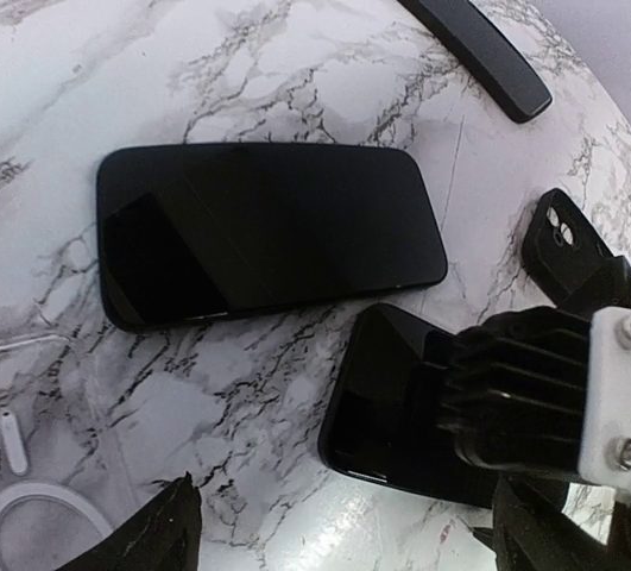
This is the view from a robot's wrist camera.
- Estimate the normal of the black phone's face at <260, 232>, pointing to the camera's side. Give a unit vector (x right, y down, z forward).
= x=0.35, y=-0.25, z=-0.90
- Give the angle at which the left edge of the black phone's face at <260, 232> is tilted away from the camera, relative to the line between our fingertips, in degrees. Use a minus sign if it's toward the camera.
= -25
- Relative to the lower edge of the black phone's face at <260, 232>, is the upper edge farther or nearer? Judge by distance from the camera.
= farther
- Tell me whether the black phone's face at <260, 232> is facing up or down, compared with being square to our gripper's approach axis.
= up
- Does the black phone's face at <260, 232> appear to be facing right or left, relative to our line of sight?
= right
